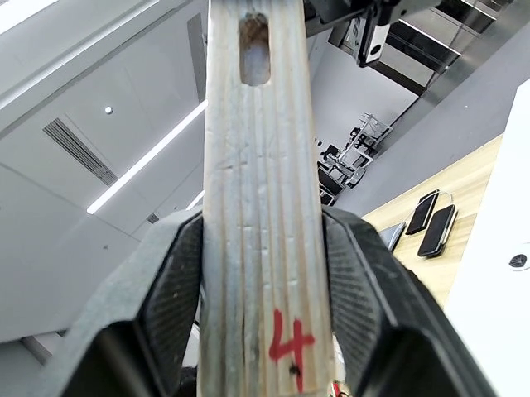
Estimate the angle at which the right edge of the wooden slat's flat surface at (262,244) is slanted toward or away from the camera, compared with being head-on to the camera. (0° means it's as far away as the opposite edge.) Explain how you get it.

Normal (right, down, forward): [0.00, -0.22, -0.97]
Result: Toward by 1 degree

